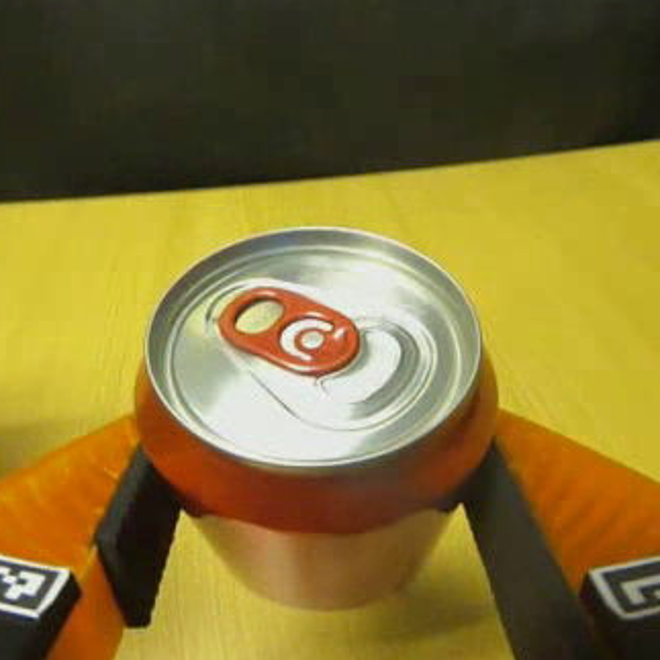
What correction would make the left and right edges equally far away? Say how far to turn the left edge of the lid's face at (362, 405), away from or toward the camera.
turn it away from the camera by 3°
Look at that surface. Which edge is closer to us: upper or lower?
the lower edge
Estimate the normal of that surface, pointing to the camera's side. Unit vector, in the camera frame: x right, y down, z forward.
x=0.01, y=-0.42, z=-0.91
